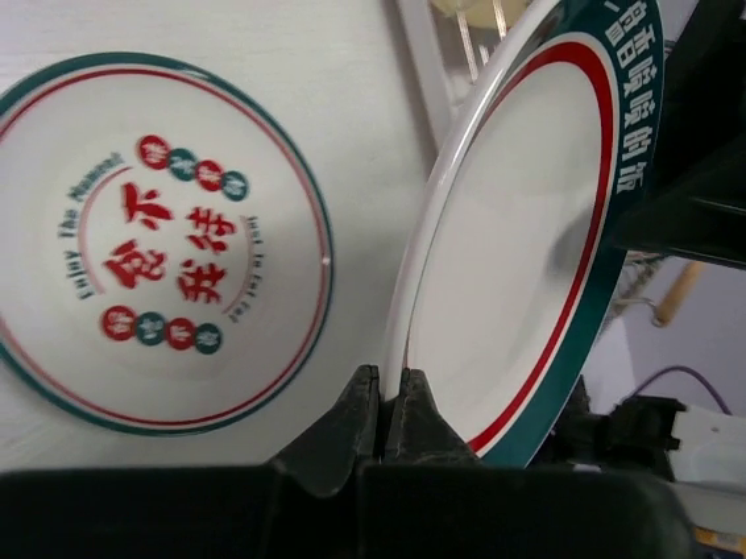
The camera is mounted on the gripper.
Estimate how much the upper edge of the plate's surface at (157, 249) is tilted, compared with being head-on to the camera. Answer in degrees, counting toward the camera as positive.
-8
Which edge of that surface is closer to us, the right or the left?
Left
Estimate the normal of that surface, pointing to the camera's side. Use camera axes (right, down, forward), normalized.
(0.70, -0.08, -0.71)
